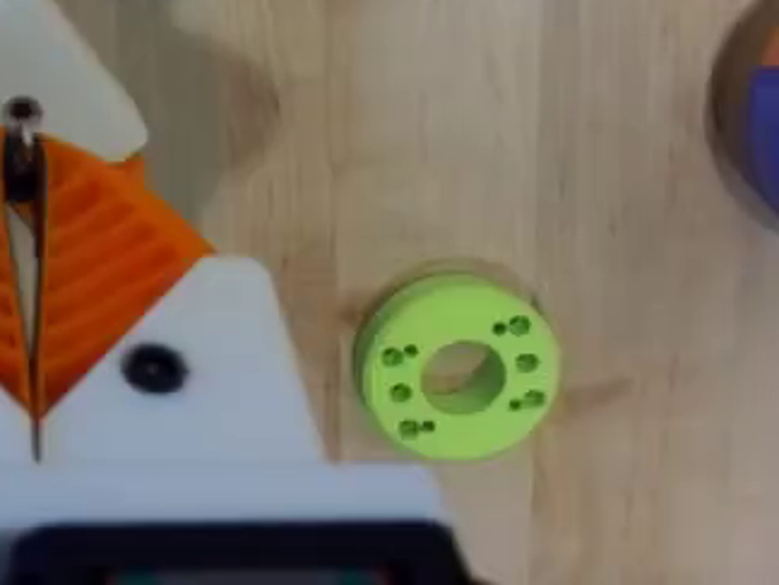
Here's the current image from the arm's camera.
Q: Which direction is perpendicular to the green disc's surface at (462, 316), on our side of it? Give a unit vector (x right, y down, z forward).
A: x=0.32, y=0.38, z=-0.87
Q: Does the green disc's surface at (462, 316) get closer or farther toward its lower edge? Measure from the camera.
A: farther
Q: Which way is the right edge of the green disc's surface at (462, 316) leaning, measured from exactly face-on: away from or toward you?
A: away from me
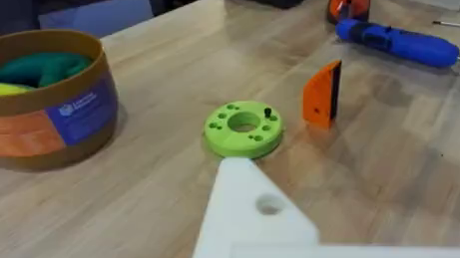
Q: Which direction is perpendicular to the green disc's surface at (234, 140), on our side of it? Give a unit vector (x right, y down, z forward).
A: x=-0.11, y=-0.76, z=-0.64
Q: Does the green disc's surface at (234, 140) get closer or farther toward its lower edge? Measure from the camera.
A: closer
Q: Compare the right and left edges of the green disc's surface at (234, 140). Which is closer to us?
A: the right edge
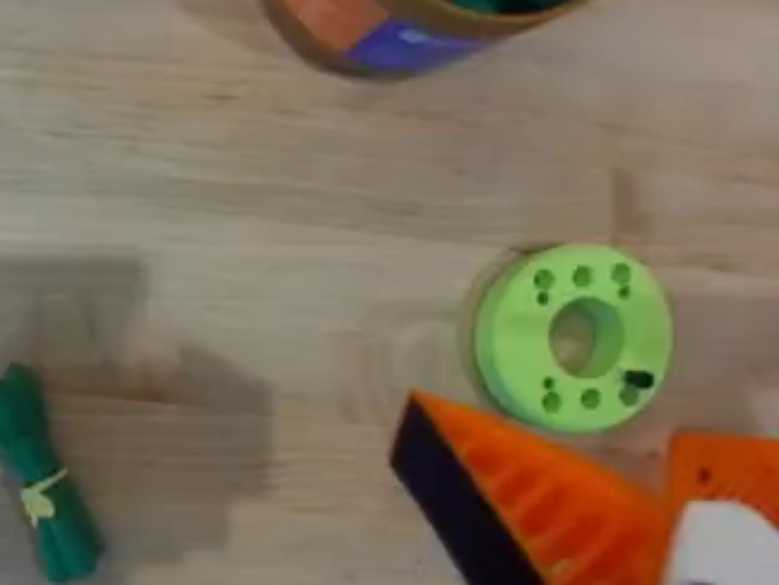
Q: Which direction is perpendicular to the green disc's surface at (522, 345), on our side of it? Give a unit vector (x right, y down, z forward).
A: x=0.46, y=-0.08, z=-0.88
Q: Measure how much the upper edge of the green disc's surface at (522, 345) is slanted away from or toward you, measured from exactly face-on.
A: away from me by 2 degrees
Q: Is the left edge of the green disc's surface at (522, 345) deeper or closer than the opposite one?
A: closer
